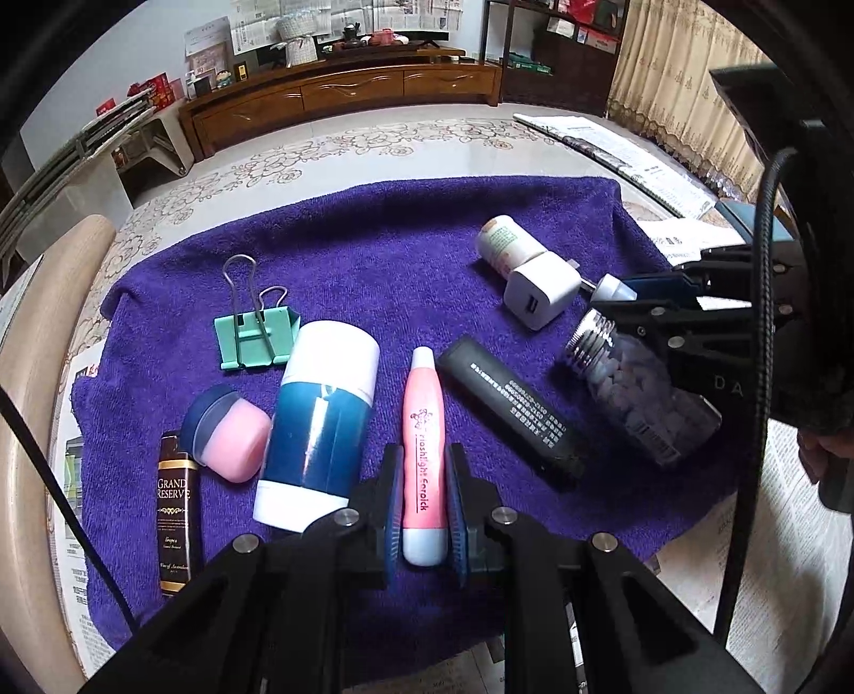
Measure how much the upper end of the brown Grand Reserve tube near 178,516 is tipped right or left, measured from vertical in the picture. Left by 3°
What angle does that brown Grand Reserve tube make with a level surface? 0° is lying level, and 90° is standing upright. 1°
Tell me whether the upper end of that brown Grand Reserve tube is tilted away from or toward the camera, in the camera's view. Away
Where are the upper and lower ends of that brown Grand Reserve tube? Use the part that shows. 179,431 and 188,599
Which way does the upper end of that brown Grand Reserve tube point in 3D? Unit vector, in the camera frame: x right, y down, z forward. [-0.25, -0.79, 0.55]
